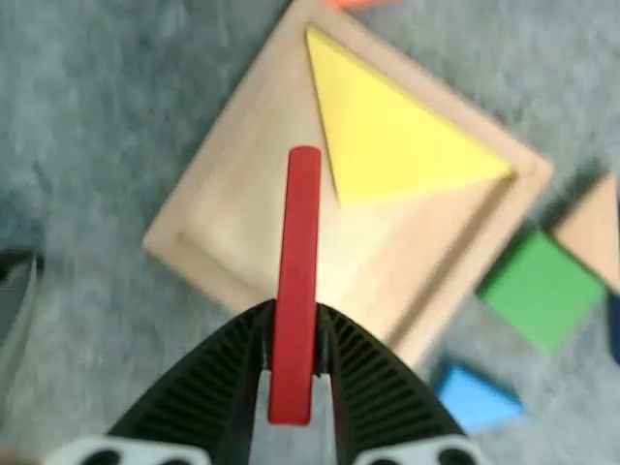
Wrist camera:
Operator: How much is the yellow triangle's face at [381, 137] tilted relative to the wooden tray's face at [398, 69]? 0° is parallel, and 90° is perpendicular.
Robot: 6°
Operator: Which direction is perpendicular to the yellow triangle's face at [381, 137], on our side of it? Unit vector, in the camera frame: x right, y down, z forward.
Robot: x=-0.11, y=0.04, z=-0.99
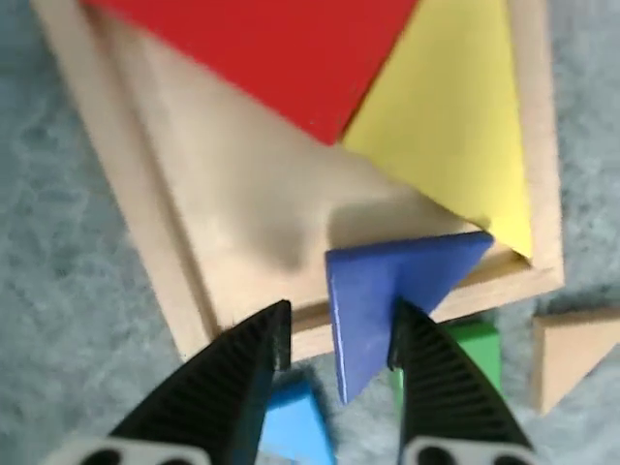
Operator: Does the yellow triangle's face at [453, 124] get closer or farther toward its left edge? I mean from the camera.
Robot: Closer
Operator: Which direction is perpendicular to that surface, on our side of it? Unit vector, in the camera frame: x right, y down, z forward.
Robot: x=0.08, y=0.27, z=-0.96
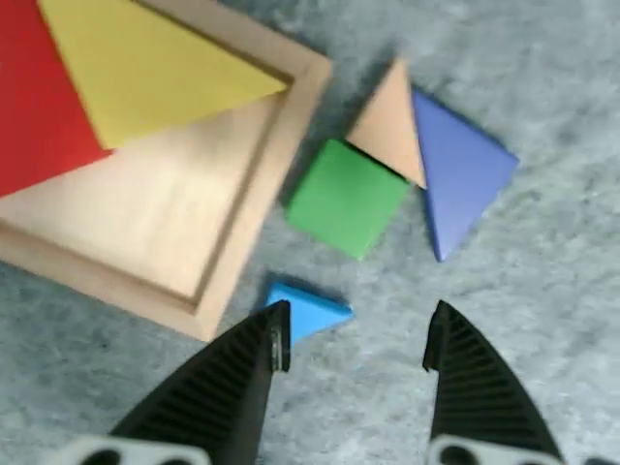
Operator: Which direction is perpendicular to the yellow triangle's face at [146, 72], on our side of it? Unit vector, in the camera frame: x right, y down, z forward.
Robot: x=-0.04, y=0.27, z=-0.96
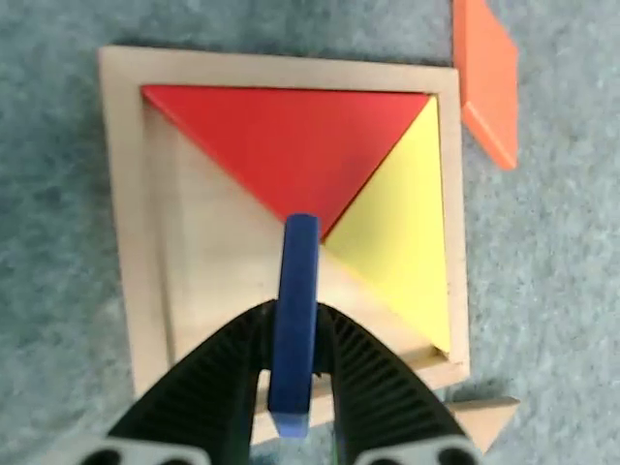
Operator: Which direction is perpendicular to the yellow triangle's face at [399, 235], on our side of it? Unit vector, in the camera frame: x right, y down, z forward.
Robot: x=0.39, y=0.04, z=-0.92
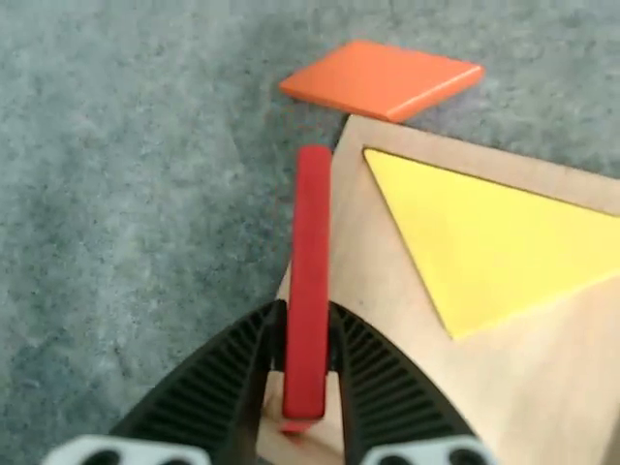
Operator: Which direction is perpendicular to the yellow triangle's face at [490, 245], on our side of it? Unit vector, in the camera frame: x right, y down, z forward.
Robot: x=-0.36, y=-0.22, z=-0.91
